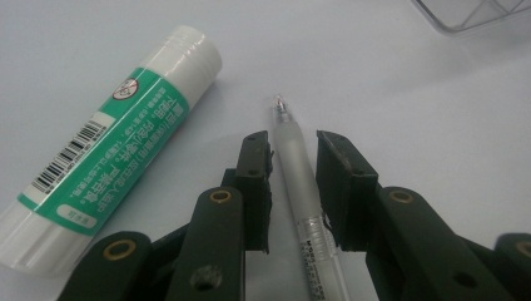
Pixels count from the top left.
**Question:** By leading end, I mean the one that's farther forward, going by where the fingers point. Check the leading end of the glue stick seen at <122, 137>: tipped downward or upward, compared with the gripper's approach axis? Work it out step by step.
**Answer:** Ends: upper <207, 37>; lower <11, 268>
Axis, lower to upper (right, down, forward): [0.47, -0.80, 0.38]
Fingers: [0.00, -0.30, 0.95]
Result: Up

